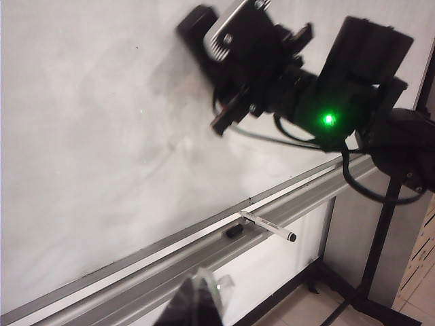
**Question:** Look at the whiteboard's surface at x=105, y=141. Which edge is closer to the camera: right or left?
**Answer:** the left edge

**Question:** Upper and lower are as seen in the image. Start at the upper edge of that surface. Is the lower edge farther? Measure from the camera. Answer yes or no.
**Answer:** yes

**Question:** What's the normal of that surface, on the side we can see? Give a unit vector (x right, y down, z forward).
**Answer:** x=0.66, y=0.38, z=-0.65

